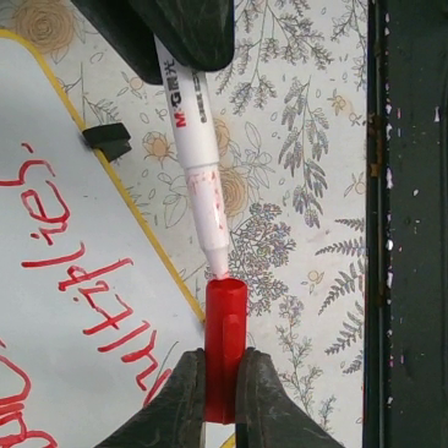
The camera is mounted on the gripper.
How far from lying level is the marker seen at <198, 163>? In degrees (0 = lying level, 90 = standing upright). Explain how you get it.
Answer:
Ends: upper <172, 35>; lower <222, 278>
Axis, lower to upper (right, down, forward): x=-0.19, y=-0.97, z=-0.18
Up: x=0.02, y=-0.15, z=-0.99
Result: 18 deg
